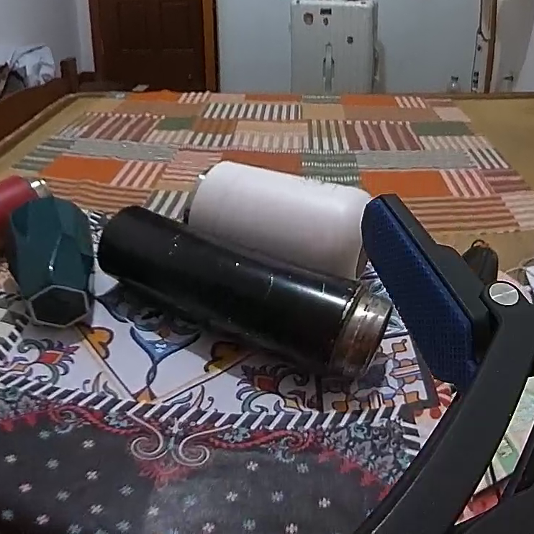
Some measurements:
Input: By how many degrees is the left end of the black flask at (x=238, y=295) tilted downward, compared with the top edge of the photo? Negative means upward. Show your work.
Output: Ends: left (x=102, y=229); right (x=377, y=347)
Result: -23
